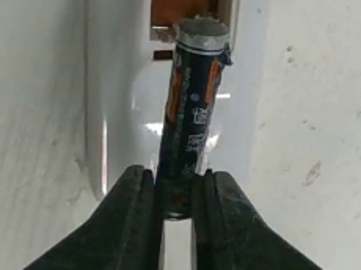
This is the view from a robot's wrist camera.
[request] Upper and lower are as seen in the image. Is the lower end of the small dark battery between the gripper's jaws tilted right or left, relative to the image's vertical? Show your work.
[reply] Ends: lower (168, 218); upper (208, 17)
Result: Left
